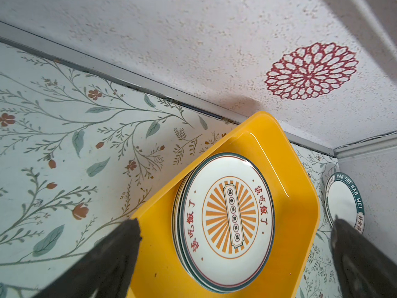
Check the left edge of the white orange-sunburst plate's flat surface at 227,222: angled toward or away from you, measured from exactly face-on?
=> toward
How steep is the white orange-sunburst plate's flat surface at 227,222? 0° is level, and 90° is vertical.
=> 2°
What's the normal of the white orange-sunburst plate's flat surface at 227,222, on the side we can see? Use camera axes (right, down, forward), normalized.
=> x=0.46, y=-0.24, z=-0.86
